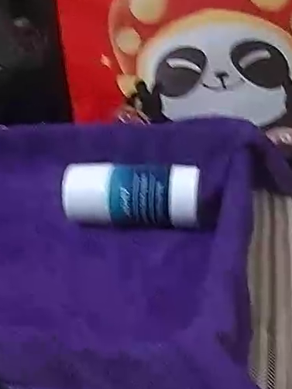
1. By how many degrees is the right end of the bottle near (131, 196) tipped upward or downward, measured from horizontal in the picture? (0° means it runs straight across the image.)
2 deg down.
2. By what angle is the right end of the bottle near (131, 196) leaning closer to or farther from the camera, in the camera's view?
12 deg closer.
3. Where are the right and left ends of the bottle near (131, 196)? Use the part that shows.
(199, 200) and (62, 196)
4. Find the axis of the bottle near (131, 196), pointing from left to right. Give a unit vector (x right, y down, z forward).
x=0.99, y=0.04, z=-0.17
